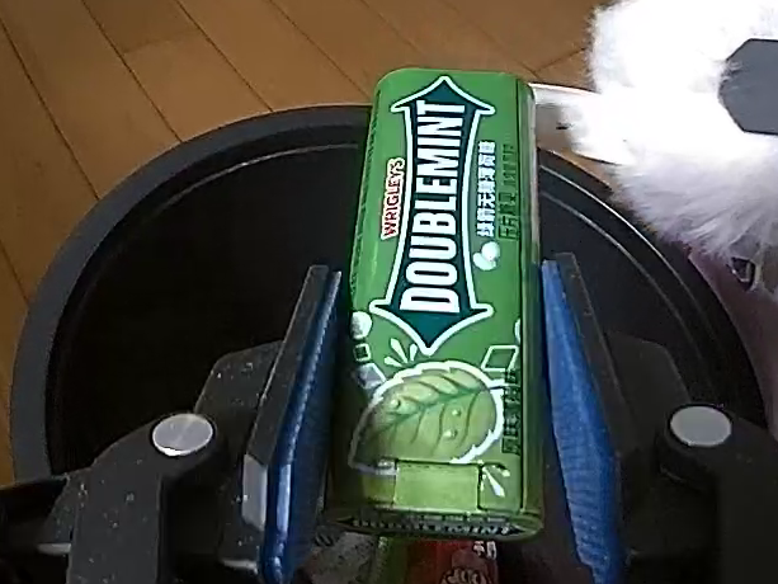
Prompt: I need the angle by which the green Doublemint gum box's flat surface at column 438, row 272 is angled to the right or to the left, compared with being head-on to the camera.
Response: 3 deg left

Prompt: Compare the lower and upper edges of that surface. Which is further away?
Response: upper

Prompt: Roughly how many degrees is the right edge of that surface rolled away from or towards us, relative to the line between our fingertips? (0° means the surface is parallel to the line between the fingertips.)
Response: 3 deg towards

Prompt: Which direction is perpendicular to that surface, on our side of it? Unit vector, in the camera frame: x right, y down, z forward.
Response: [-0.10, -0.49, -0.87]

